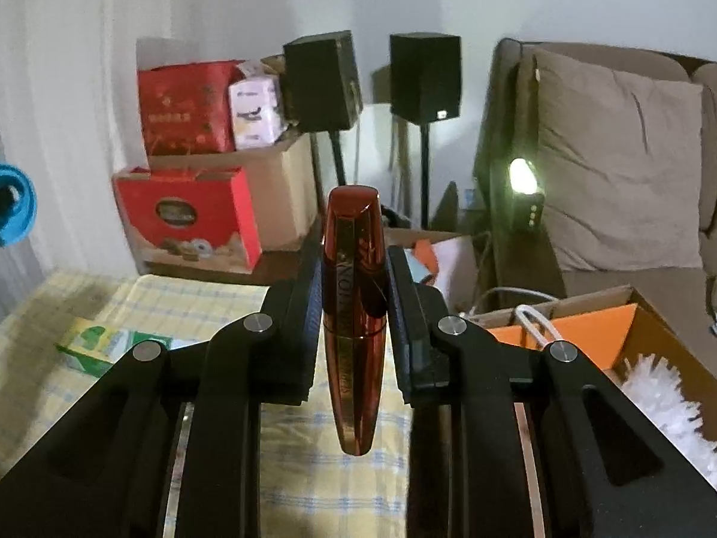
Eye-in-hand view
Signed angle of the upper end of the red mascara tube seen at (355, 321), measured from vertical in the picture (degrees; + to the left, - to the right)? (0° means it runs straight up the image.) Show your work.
Ends: upper (355, 185); lower (356, 455)
Result: 0
